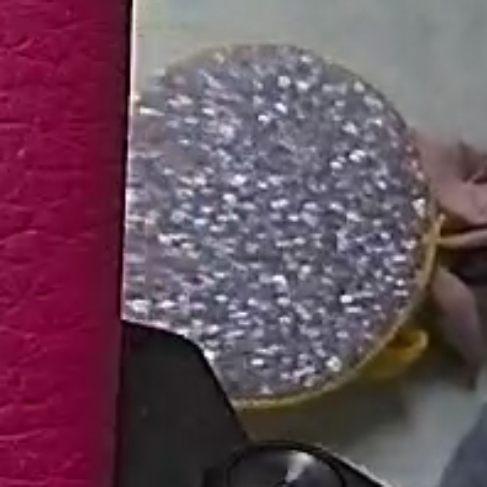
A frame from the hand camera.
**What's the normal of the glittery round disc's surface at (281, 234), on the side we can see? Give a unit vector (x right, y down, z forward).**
x=0.13, y=-0.10, z=-0.99

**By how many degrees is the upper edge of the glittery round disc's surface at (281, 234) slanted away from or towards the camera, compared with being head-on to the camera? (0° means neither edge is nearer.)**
Away by 6°

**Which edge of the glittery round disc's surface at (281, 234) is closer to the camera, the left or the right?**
Left

